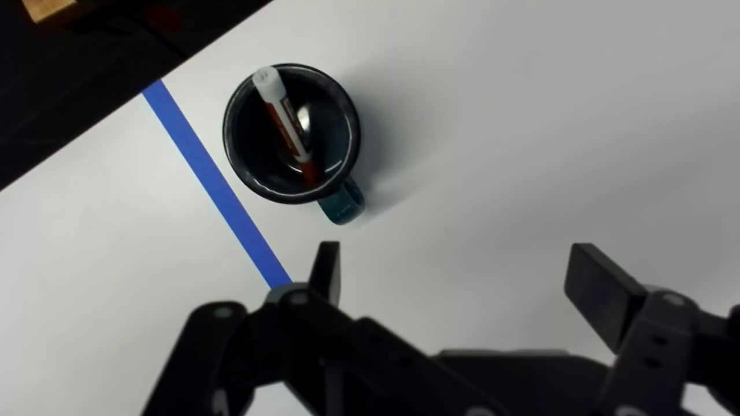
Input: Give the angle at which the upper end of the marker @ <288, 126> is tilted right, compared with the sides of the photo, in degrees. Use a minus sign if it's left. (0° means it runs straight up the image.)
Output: -25
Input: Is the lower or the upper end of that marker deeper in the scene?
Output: lower
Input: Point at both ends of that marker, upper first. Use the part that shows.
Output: <261, 68> and <313, 181>
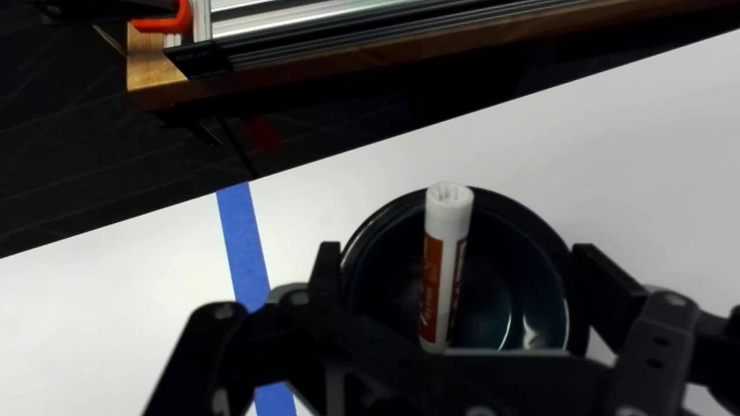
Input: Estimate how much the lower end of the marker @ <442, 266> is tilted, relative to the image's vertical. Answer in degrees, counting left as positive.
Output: 7
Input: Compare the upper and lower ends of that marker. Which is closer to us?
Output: upper
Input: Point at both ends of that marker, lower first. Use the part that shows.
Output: <432, 352> and <453, 183>
